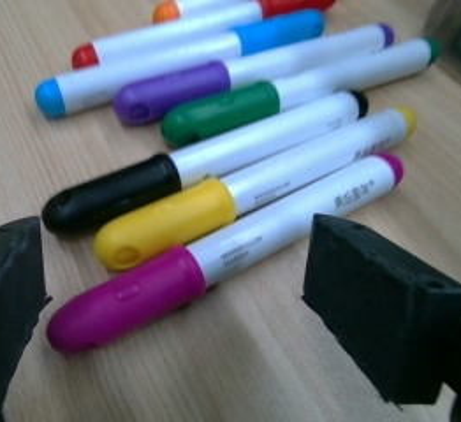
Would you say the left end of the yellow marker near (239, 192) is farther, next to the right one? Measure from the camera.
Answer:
no
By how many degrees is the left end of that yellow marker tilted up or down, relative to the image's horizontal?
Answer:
down by 23°
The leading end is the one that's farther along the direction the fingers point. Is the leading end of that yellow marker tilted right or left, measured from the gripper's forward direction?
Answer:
right
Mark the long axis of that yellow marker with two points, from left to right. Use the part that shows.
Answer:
(96, 254) and (414, 117)
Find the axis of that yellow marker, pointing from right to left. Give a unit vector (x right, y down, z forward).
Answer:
(-0.81, 0.37, -0.46)
